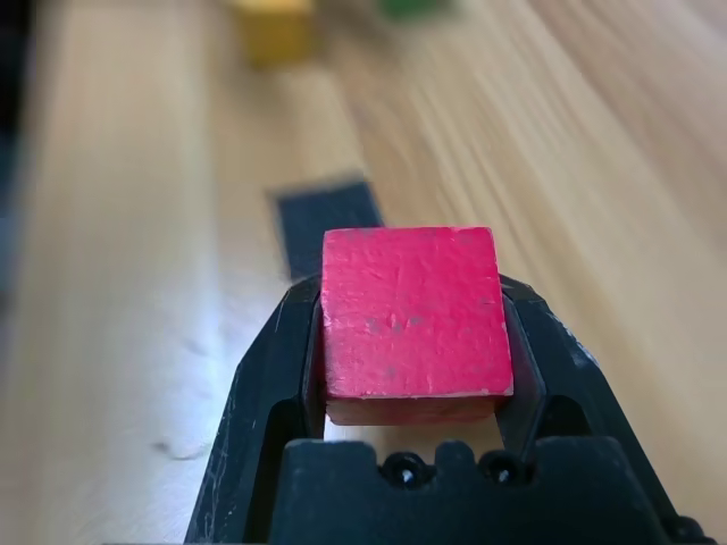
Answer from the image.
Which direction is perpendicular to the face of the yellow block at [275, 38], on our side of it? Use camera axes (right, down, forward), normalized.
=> x=0.08, y=0.85, z=-0.52
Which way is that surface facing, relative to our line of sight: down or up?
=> down
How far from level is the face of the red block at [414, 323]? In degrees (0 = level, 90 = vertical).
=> 4 degrees
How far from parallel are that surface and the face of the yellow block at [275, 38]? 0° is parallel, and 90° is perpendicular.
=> 84 degrees
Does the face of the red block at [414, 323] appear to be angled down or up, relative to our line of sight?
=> up
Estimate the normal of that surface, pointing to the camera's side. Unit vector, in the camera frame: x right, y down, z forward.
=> x=-0.04, y=-0.44, z=-0.90
